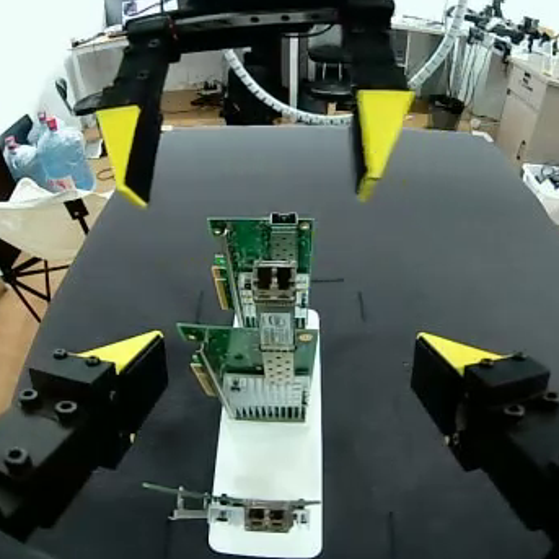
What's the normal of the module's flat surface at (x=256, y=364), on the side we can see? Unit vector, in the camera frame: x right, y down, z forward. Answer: (-0.03, 0.72, -0.70)
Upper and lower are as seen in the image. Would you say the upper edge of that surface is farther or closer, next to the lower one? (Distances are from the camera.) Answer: Closer
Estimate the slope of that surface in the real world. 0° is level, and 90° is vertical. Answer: 85°
